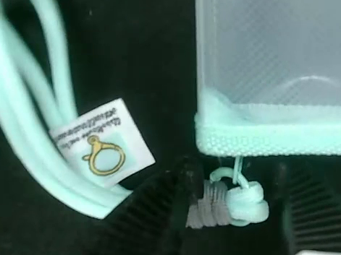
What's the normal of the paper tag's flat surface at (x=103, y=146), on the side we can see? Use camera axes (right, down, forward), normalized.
x=-0.12, y=0.30, z=-0.95
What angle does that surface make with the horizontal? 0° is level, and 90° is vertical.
3°
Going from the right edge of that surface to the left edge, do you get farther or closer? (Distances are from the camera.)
farther
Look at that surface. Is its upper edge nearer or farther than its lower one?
nearer
